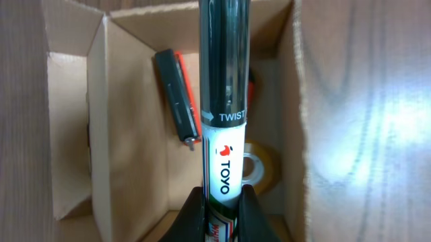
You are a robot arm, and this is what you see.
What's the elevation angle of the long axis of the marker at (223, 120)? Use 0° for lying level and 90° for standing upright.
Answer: 17 degrees.
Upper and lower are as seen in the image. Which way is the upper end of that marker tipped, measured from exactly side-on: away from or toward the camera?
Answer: Toward the camera.
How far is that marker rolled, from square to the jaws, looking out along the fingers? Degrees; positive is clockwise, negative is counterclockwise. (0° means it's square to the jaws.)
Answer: 0
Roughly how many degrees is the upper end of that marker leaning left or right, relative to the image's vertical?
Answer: 1 degree right.
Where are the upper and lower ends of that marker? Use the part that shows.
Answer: (224, 0) and (221, 241)
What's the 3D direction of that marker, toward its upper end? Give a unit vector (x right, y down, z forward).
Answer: [0.00, -0.96, -0.29]
